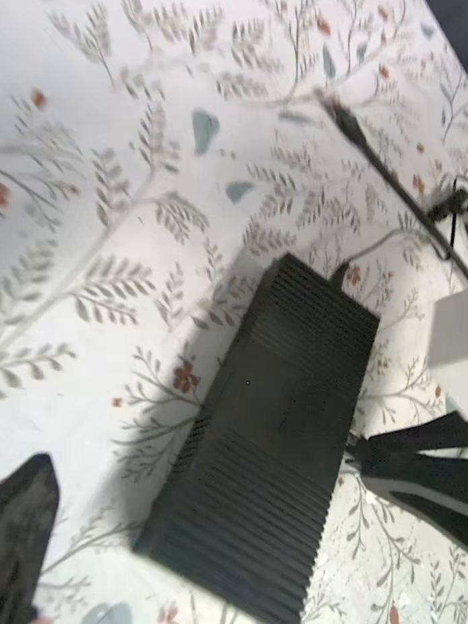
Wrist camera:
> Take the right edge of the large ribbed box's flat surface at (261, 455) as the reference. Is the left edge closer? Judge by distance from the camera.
yes
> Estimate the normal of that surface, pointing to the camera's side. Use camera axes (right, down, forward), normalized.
x=0.38, y=-0.29, z=-0.88
